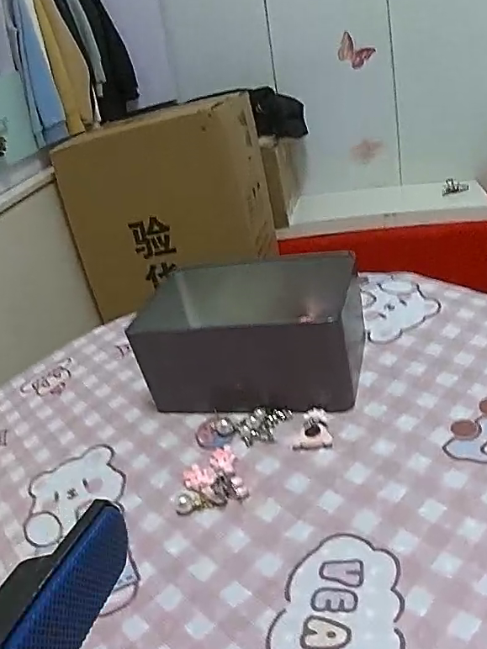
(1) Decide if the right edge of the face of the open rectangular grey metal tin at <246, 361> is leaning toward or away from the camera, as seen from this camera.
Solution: Toward the camera.
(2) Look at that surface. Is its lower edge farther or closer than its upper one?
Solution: Farther.
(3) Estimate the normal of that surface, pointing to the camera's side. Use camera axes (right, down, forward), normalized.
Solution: [-0.26, 0.53, -0.80]
